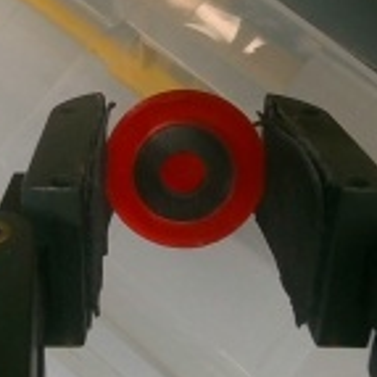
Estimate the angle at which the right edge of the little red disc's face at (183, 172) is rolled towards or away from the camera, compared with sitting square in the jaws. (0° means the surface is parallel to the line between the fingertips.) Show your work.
Normal (right, down, forward): [0.06, 0.17, -0.98]
Line between the fingertips: [1.00, 0.00, 0.09]
Result: Towards the camera by 2 deg.
